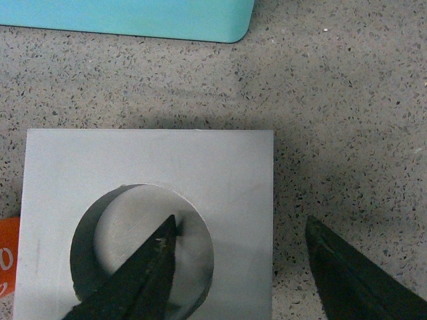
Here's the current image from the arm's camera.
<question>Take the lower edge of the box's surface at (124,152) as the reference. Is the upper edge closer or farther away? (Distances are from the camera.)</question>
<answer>farther away</answer>
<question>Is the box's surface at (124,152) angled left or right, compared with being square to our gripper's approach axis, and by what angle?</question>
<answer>4° left</answer>
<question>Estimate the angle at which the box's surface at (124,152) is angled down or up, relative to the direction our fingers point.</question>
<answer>36° up</answer>
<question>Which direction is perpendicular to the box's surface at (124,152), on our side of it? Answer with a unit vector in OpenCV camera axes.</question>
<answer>(-0.06, -0.12, -0.99)</answer>
